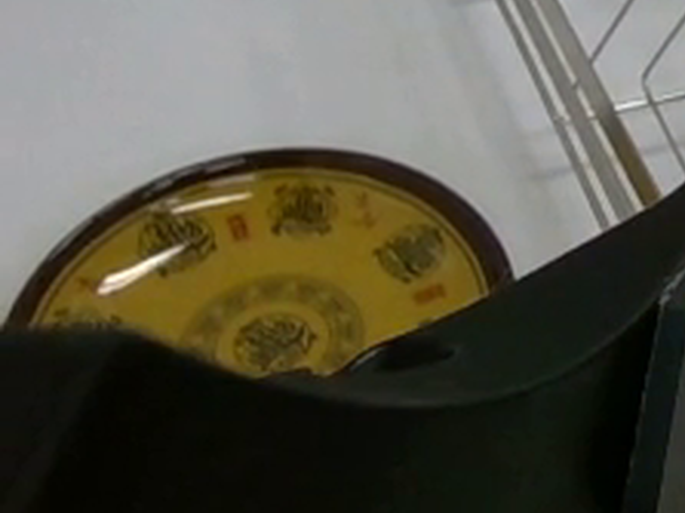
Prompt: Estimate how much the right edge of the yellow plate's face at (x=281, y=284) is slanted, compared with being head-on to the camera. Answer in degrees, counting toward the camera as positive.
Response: 2

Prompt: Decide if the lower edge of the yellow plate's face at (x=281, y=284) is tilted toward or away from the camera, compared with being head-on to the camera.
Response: toward

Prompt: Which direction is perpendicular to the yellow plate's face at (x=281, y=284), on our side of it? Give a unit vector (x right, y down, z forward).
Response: x=0.00, y=-0.54, z=-0.84

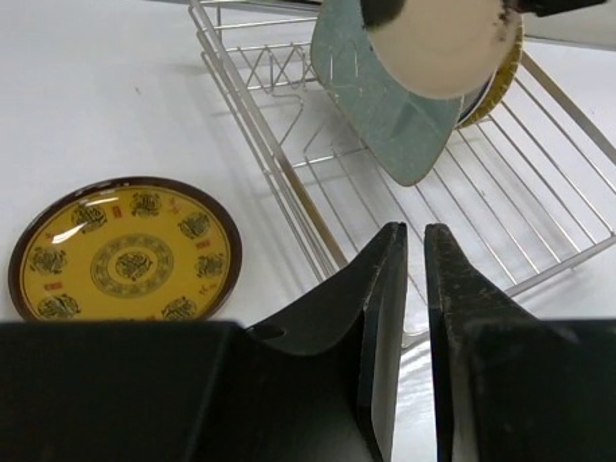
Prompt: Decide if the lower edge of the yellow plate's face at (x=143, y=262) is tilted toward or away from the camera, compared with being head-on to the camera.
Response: toward

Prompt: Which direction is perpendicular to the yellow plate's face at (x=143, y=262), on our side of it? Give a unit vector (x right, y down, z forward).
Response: x=0.15, y=-0.54, z=-0.83

